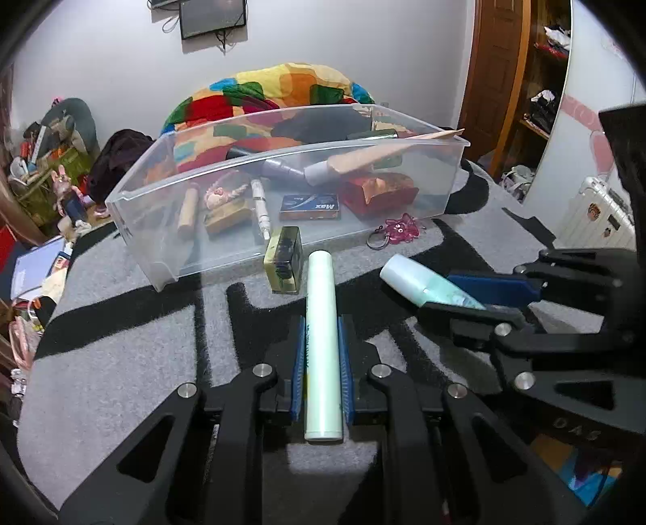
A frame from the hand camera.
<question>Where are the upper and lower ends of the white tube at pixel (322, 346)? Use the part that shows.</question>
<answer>(318, 250) and (325, 440)</answer>
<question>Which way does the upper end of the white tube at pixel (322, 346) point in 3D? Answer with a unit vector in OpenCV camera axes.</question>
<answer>x=-0.03, y=-0.66, z=0.75</answer>
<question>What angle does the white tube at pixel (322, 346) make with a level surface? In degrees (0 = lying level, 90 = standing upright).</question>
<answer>3°</answer>
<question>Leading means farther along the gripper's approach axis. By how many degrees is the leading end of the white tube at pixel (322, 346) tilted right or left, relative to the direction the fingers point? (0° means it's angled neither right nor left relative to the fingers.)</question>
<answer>2° left</answer>
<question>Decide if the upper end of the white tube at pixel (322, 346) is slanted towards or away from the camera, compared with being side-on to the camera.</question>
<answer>away</answer>
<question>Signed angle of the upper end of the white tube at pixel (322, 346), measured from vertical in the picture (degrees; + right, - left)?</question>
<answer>-2</answer>
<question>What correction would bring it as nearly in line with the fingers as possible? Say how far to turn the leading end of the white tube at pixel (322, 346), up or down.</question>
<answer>turn it 26° down</answer>
